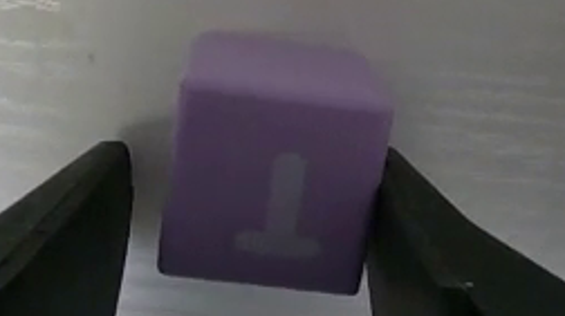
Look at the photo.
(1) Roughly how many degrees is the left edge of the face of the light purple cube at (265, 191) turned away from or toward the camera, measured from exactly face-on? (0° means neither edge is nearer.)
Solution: 2 deg toward the camera
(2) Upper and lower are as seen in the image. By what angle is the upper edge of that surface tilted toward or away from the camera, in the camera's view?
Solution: 25 deg toward the camera
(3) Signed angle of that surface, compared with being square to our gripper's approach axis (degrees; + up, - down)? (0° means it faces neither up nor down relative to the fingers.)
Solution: 34
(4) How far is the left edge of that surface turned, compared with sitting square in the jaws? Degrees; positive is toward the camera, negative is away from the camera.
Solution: 3
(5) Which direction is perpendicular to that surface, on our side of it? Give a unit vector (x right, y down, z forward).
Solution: x=0.06, y=0.39, z=-0.92
